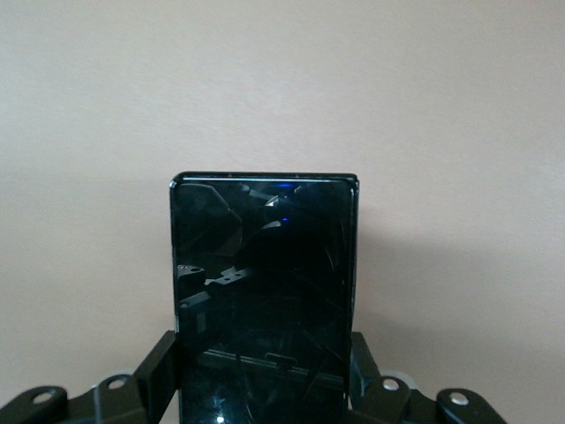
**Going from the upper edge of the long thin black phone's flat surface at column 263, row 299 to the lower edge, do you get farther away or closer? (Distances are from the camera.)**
Farther away.

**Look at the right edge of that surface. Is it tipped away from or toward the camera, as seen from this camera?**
Toward.

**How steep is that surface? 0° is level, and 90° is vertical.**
4°.

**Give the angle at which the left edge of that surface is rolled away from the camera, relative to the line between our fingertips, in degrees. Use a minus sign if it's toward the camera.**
5

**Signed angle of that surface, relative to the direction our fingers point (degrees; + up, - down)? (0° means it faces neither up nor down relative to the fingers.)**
-3

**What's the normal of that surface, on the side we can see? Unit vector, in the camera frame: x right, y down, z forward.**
[-0.09, 0.12, -0.99]

